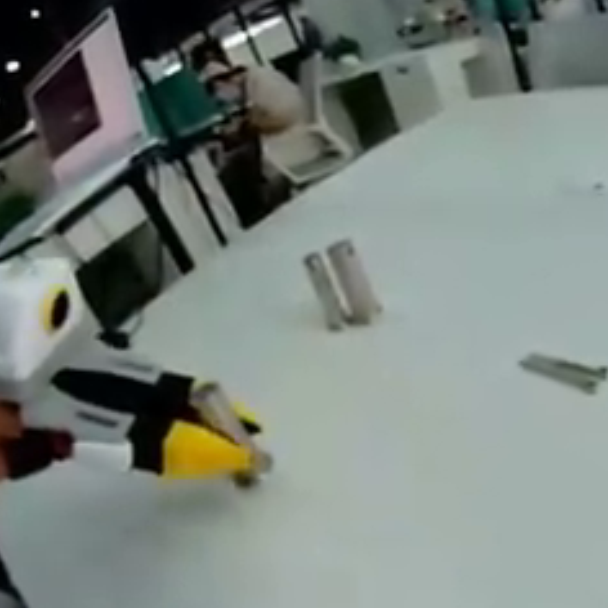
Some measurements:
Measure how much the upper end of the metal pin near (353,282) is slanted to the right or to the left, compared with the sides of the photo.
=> 21° to the left
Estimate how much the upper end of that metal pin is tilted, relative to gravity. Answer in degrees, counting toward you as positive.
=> -2
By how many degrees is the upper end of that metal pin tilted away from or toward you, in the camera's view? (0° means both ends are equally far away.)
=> 22° toward me
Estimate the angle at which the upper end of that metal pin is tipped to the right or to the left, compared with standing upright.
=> 1° to the right
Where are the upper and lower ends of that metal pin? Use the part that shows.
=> (337,241) and (369,323)
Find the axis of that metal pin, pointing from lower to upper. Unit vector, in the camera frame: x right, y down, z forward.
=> (-0.37, -0.85, -0.38)
